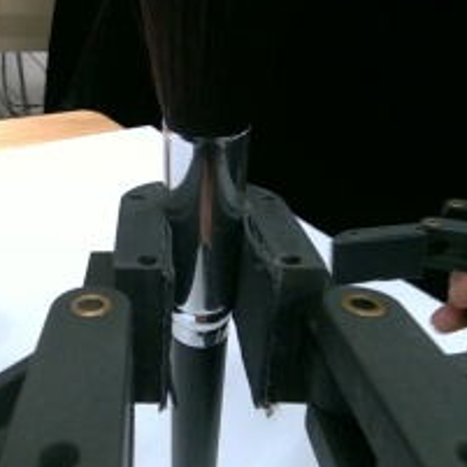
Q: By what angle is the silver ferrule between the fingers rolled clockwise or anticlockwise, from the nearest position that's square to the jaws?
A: 0 degrees
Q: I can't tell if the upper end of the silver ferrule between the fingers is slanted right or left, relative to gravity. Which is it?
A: left
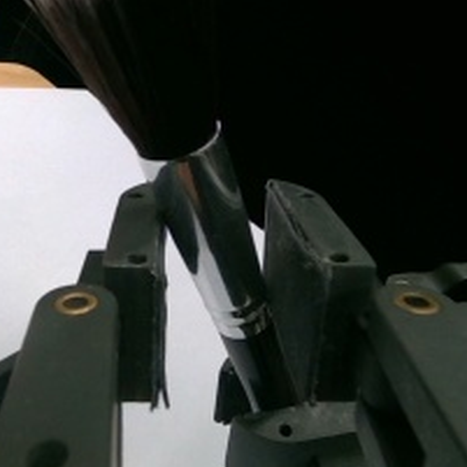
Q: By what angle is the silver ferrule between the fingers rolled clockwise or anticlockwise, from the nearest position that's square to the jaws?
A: 20 degrees anticlockwise
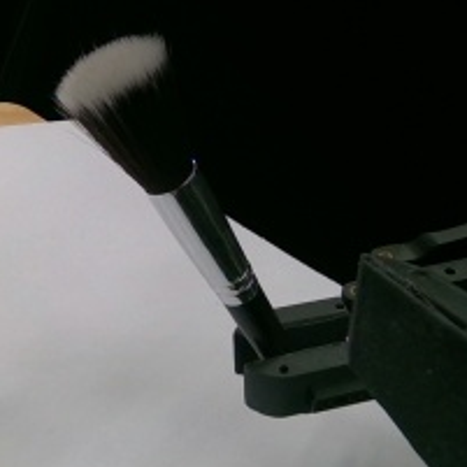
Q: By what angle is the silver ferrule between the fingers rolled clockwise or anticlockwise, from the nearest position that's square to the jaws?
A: 33 degrees anticlockwise
